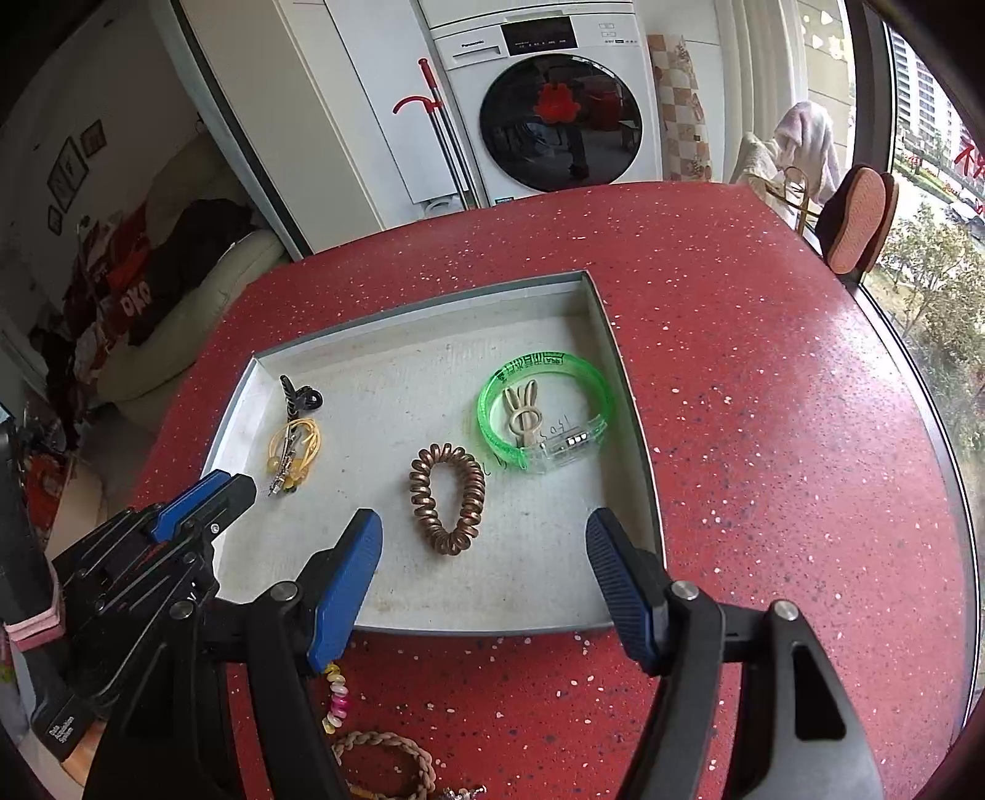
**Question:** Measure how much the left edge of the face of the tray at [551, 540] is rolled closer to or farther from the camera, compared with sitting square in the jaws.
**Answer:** 16° farther

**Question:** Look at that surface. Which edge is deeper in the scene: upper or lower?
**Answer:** Upper

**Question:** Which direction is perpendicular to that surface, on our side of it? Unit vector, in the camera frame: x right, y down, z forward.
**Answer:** [-0.25, -0.59, -0.77]

